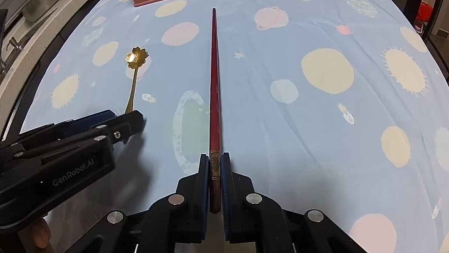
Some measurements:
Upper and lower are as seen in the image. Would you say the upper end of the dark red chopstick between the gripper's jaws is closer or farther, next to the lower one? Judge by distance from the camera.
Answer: Farther
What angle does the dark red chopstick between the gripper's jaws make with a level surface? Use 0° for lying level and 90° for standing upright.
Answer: 5 degrees
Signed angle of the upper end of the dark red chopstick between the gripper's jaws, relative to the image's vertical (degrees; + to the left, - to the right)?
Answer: 0
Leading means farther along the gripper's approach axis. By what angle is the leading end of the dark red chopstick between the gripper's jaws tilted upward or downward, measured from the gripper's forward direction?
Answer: 39 degrees up
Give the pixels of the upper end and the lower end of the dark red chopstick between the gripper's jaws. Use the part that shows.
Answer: (x=214, y=8) and (x=215, y=213)
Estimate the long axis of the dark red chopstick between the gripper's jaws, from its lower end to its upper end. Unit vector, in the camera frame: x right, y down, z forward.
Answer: x=-0.03, y=-0.85, z=0.53
